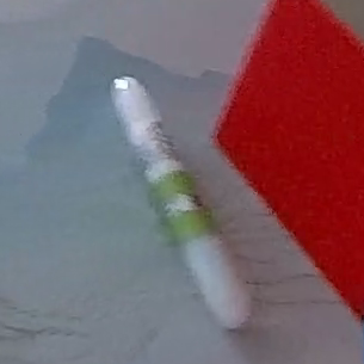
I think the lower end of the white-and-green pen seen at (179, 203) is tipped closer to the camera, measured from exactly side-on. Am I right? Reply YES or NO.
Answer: YES
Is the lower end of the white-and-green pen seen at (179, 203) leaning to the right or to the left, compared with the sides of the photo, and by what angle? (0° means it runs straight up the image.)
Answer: To the right by 26 degrees.
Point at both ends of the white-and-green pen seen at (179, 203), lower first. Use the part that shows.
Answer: (240, 329) and (118, 77)
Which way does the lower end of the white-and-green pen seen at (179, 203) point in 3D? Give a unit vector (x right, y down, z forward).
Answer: x=0.38, y=0.76, z=-0.53
